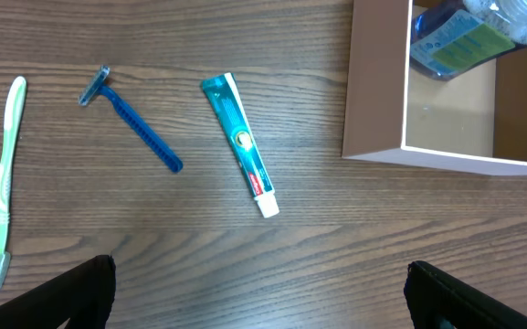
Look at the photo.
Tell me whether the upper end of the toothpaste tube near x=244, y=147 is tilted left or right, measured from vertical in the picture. Left.
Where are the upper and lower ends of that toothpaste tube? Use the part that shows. x=215, y=76 and x=273, y=215
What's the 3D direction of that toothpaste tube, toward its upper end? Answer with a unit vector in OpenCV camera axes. [-0.38, -0.92, 0.06]
